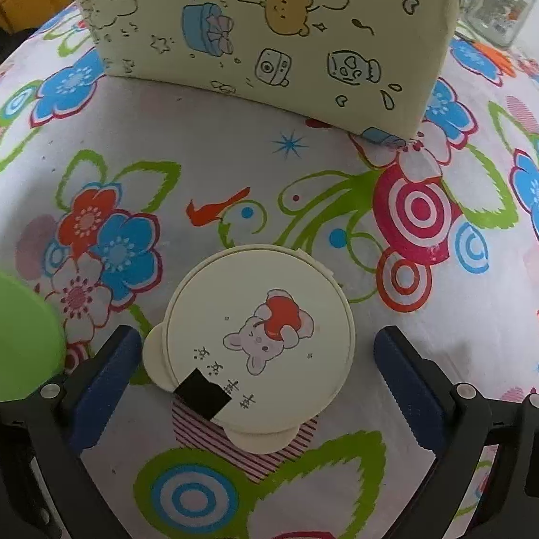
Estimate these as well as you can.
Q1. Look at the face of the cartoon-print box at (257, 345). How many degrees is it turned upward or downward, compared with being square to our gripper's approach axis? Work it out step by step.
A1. Normal (right, down, forward): (0.04, -0.25, -0.97)
Fingers: (-0.04, -0.33, 0.94)
Result: Up by 34°

